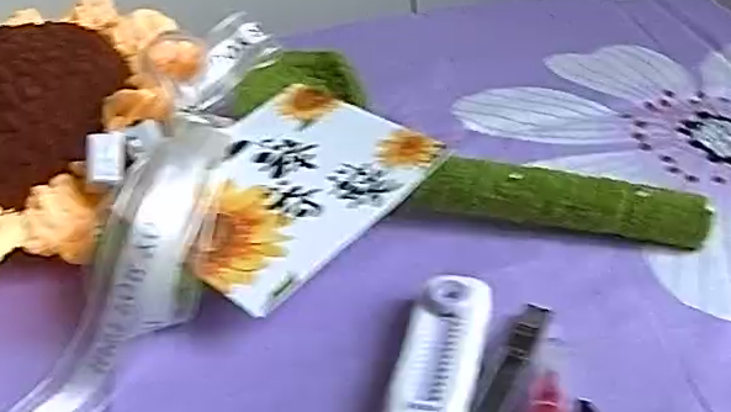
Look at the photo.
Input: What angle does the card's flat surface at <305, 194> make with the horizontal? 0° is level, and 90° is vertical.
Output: 7 deg
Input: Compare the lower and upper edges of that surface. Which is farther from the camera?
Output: upper
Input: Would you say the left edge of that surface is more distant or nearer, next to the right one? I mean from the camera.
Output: more distant
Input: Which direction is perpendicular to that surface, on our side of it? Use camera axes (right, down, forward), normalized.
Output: (-0.07, -0.73, -0.68)
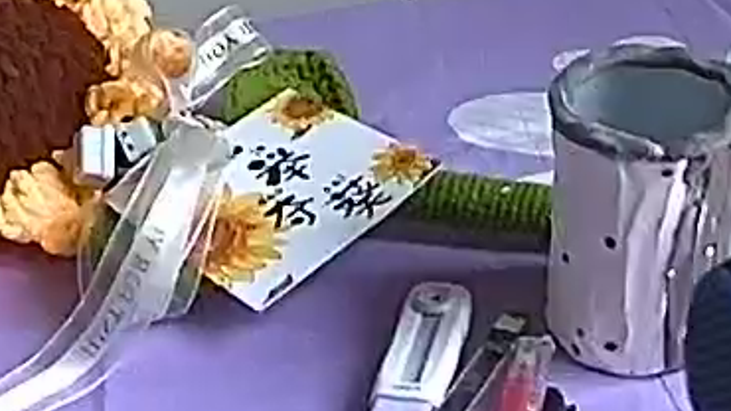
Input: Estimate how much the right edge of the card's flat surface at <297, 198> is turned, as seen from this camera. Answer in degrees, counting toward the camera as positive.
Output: 4
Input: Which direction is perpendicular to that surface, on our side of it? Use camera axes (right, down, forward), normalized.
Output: (-0.01, -0.75, -0.66)
